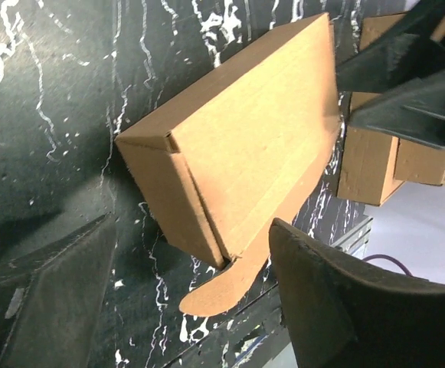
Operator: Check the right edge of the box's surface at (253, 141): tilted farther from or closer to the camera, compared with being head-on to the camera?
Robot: Farther.
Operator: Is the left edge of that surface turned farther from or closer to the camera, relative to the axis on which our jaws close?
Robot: Closer.
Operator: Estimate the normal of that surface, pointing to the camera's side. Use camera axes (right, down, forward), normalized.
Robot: x=0.76, y=0.14, z=-0.64
